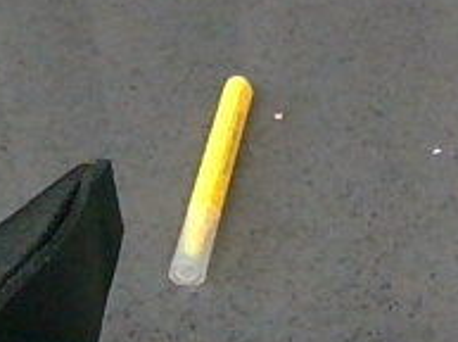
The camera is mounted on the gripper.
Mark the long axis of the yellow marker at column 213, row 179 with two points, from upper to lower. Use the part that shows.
column 240, row 77 and column 184, row 285
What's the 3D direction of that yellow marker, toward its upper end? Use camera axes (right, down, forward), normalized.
[0.18, -0.72, 0.67]
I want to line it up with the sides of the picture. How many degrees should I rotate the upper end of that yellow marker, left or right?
Turn it left by 15 deg
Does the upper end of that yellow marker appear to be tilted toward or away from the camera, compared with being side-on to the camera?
Away
